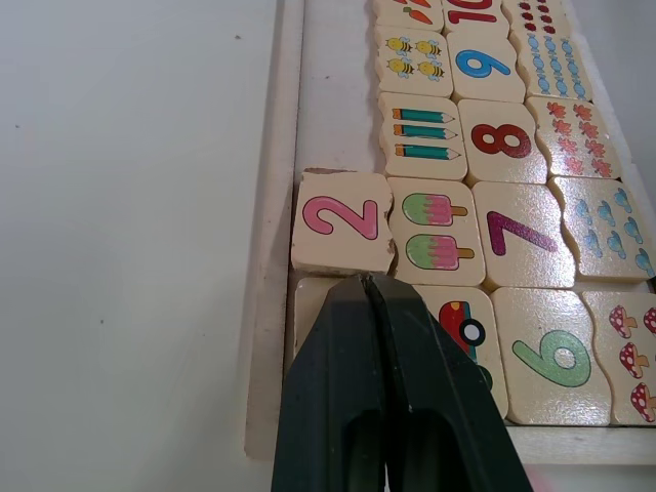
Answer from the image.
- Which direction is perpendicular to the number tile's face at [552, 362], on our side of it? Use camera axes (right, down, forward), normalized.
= (0.11, -0.42, -0.90)
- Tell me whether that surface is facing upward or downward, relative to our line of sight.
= Up
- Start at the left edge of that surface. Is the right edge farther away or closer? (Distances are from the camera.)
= Farther away
